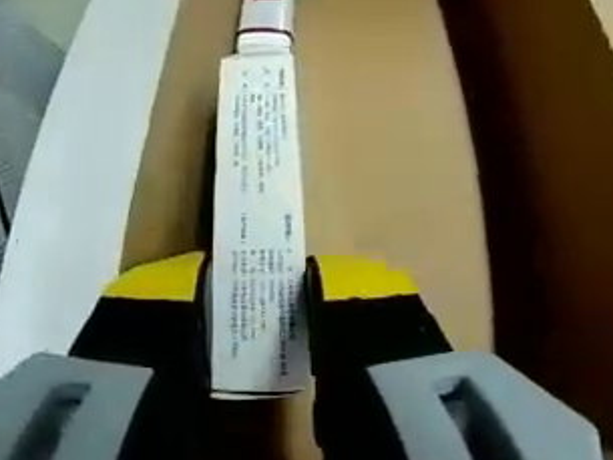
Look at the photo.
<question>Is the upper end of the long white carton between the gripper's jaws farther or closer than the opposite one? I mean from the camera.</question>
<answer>Farther</answer>
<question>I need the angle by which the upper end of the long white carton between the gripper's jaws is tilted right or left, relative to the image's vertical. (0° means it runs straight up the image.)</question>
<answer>0°</answer>
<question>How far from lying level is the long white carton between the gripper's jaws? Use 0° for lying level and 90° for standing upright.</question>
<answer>1°</answer>
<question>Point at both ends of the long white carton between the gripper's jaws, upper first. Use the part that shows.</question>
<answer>(258, 53) and (260, 397)</answer>
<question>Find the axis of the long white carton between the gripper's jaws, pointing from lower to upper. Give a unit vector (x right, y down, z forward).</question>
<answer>x=-0.06, y=-0.96, z=0.28</answer>
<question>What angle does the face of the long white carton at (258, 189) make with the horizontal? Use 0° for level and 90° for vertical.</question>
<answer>3°</answer>
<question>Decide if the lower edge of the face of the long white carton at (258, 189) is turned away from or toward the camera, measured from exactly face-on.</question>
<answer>Toward</answer>
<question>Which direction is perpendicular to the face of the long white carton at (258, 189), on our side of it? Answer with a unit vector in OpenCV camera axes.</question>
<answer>x=0.02, y=-0.27, z=-0.96</answer>
